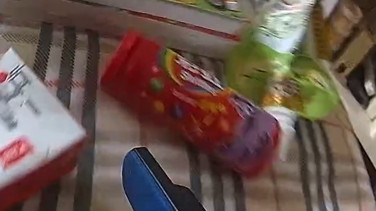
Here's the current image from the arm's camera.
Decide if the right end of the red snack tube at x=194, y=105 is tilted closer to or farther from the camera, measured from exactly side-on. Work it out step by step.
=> Ends: right x=272, y=159; left x=112, y=54
Axis, left to right (right, down, forward): (0.84, 0.52, 0.13)
Result: Farther from the camera.
